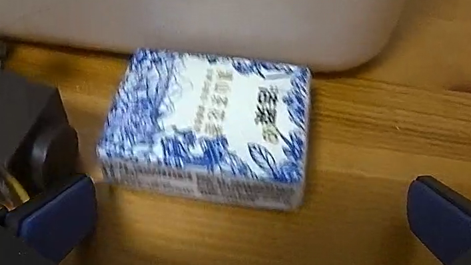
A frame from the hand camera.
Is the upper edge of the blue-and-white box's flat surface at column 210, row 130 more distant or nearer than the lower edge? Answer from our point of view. More distant
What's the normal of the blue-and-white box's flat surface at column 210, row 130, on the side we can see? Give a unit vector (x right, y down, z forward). x=0.02, y=-0.56, z=-0.83
